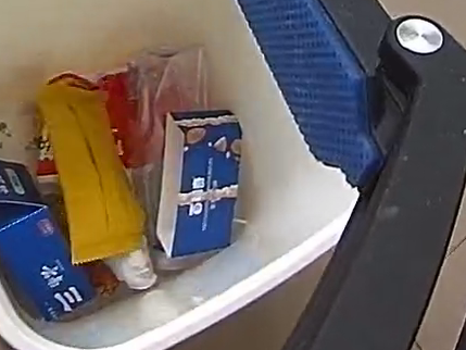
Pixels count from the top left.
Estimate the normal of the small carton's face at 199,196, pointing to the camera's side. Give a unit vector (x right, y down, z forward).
[0.67, 0.09, -0.74]
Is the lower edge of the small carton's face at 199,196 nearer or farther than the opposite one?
Farther
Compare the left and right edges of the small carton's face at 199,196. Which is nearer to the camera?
Left
